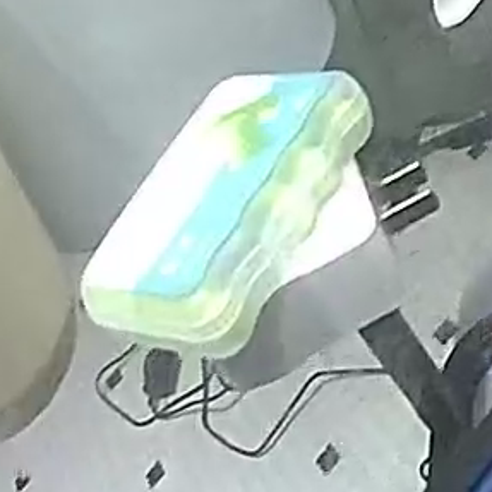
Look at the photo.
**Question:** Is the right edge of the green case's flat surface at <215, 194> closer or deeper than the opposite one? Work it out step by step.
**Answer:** Normal (right, down, forward): (-0.45, -0.68, -0.57)
Result: closer

